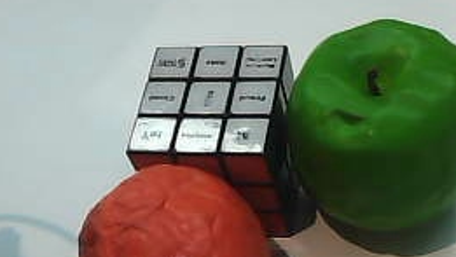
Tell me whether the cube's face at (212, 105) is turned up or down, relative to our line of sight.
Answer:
up
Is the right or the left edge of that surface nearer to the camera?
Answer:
the right edge
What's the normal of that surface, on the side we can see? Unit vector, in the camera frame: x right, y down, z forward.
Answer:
[-0.23, -0.65, -0.73]
